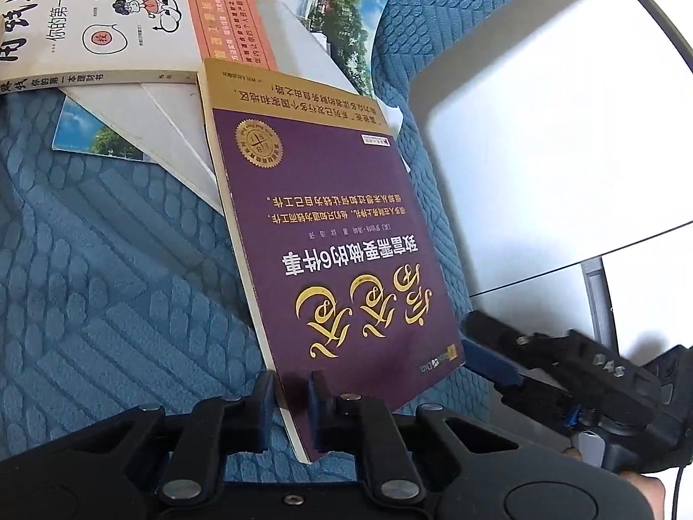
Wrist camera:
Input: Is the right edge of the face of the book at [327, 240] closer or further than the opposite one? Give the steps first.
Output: Normal (right, down, forward): x=0.61, y=-0.30, z=-0.73
Result: further
